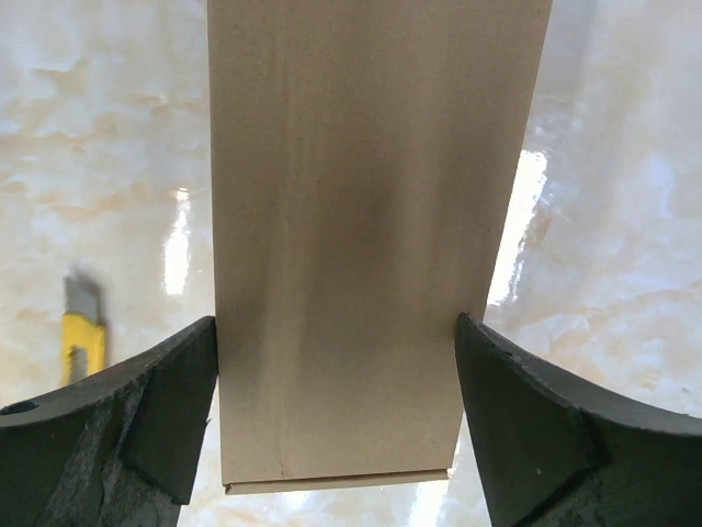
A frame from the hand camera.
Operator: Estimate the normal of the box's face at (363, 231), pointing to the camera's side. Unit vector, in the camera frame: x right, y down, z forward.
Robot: (0.12, 0.33, -0.94)
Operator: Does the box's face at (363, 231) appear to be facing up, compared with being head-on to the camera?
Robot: no
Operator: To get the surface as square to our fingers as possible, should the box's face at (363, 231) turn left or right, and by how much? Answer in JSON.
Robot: {"turn": "left", "degrees": 7}
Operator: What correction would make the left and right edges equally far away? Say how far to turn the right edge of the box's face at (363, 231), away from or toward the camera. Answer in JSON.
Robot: {"turn": "toward", "degrees": 9}
